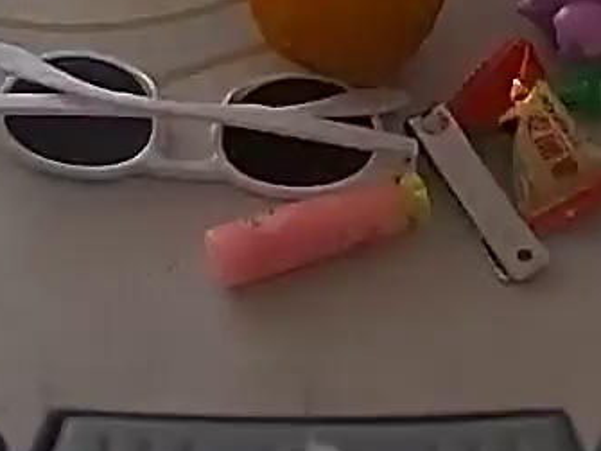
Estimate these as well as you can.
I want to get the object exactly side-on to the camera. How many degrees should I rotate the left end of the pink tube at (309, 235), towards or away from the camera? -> turn it 14 degrees away from the camera
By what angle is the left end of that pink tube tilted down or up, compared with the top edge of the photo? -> 18 degrees down
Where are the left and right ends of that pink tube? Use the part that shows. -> (209, 266) and (409, 201)
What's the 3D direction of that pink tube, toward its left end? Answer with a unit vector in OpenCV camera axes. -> x=-0.92, y=0.31, z=-0.24
